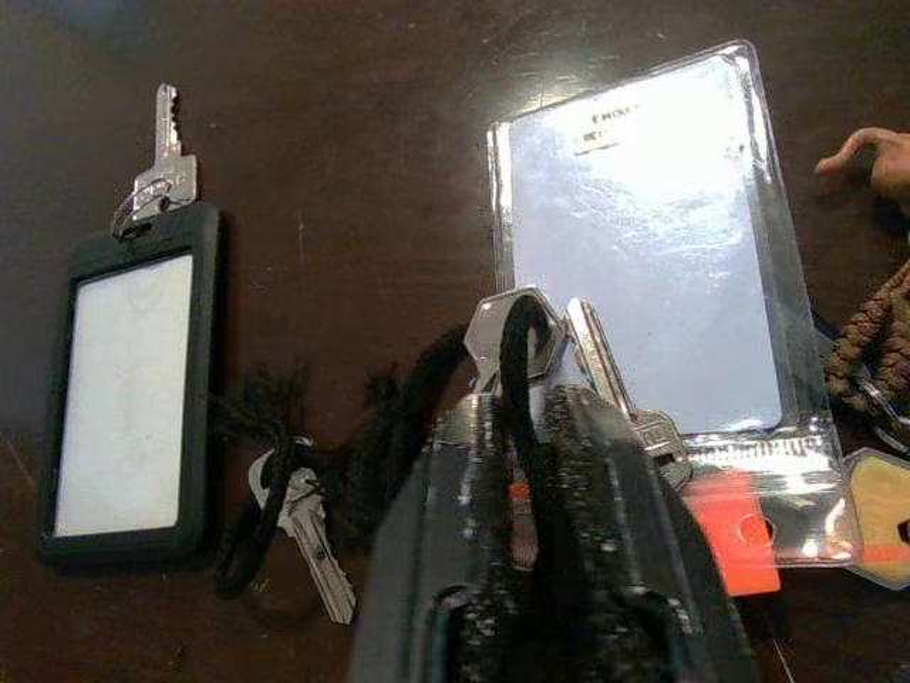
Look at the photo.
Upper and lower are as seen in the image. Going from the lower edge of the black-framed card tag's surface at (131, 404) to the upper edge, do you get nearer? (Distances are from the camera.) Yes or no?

No

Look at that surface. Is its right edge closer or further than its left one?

Closer

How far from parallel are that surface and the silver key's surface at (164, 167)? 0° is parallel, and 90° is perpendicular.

3°

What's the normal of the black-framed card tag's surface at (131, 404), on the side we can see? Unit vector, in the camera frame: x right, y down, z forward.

(-0.41, -0.22, -0.88)

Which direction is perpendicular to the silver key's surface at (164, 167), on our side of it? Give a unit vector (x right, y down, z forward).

(-0.37, -0.25, -0.90)

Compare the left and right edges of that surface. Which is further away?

The left edge

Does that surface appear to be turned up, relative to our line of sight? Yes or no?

Yes

